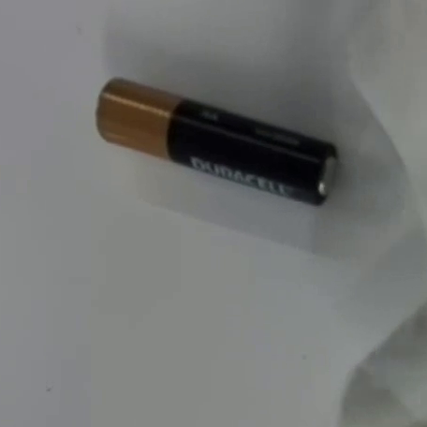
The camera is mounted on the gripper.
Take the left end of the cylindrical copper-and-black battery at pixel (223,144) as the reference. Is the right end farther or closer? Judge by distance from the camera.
Closer

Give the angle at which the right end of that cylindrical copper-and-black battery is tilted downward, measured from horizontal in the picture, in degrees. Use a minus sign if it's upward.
18

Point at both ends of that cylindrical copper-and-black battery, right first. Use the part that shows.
(332,179) and (98,103)

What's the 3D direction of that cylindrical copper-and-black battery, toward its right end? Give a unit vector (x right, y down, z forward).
[0.90, 0.27, -0.35]

